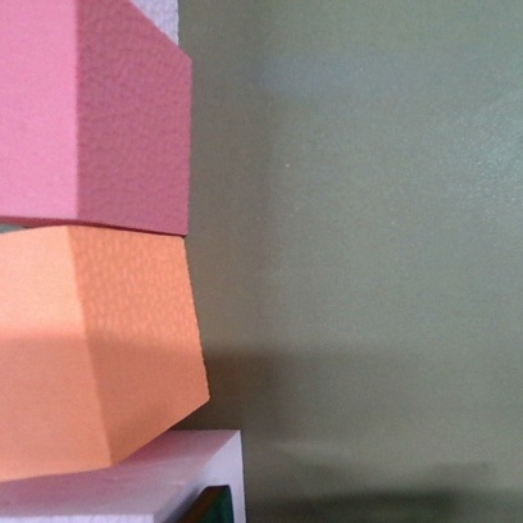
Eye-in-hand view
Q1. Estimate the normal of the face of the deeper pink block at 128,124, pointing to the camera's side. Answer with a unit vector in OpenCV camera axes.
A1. x=0.96, y=0.05, z=-0.28

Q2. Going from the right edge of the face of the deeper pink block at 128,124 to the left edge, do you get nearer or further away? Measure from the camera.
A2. nearer

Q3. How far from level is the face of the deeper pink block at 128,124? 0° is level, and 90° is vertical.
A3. 90 degrees

